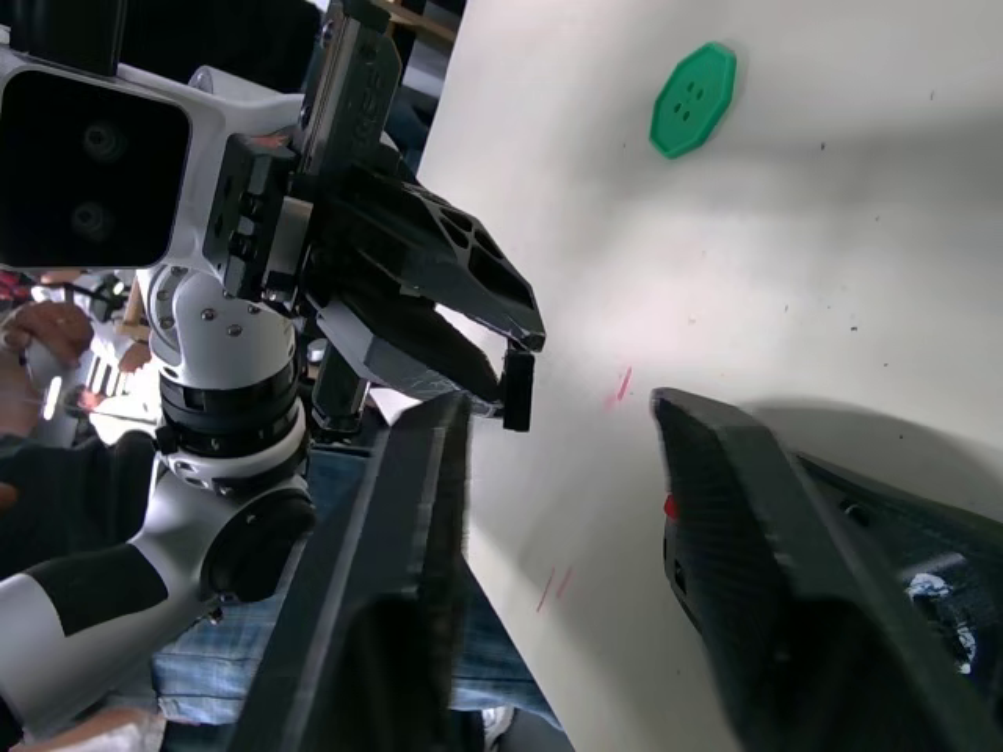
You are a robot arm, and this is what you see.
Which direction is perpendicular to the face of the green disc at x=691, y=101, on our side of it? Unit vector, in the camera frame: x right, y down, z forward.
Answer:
[-0.87, -0.22, -0.44]
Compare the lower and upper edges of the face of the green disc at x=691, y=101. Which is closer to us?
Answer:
lower
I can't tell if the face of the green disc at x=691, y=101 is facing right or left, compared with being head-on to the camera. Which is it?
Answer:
left
